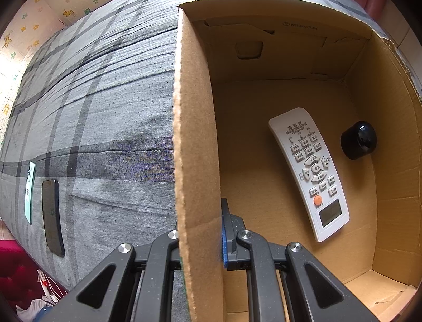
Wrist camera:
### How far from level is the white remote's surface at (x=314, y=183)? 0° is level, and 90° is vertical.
6°.

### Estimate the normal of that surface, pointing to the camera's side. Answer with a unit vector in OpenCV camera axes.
(-0.14, -0.12, -0.98)

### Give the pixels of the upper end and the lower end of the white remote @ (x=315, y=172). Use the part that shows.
(x=285, y=110) and (x=334, y=237)

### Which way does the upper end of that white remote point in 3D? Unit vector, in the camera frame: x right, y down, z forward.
(-0.39, -0.91, 0.17)

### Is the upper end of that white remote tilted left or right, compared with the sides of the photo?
Left.

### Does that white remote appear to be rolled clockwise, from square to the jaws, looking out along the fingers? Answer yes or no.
No.

